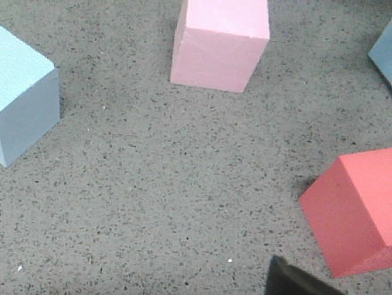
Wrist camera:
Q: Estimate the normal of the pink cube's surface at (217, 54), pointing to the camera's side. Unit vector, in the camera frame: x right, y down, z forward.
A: [-0.06, 0.81, -0.58]
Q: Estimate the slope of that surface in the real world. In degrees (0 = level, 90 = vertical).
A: 90 degrees.
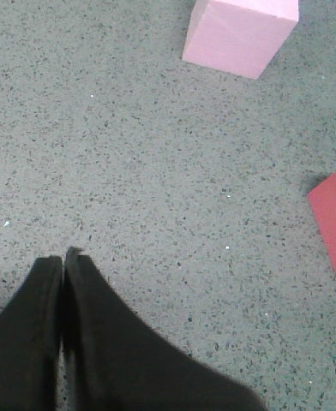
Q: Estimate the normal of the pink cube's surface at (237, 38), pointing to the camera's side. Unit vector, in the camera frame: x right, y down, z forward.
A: [-0.18, 0.86, -0.48]
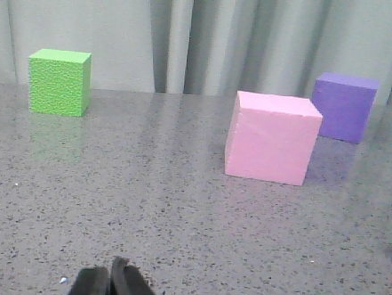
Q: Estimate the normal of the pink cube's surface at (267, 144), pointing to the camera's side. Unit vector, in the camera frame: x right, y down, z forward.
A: [-0.06, 0.33, -0.94]
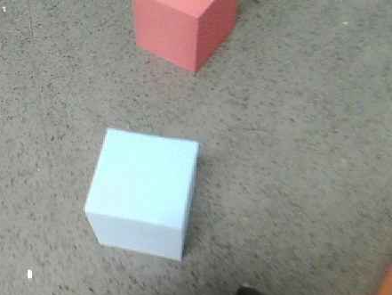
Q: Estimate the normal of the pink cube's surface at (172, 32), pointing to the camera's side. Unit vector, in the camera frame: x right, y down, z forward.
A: [-0.55, 0.70, -0.46]
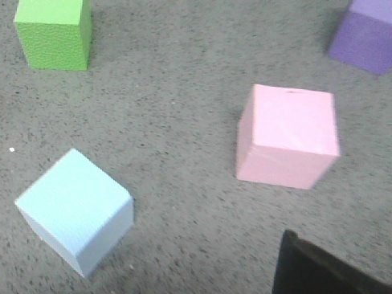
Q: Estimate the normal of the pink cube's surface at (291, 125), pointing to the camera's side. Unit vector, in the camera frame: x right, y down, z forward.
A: [0.12, -0.53, -0.84]
